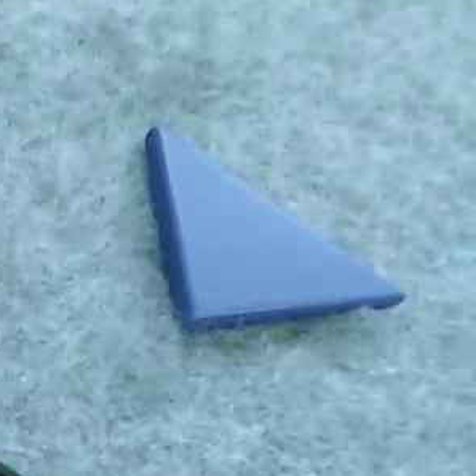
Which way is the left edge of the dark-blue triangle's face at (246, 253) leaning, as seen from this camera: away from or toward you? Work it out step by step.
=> Normal (right, down, forward): [0.33, -0.38, -0.86]
Result: Toward.
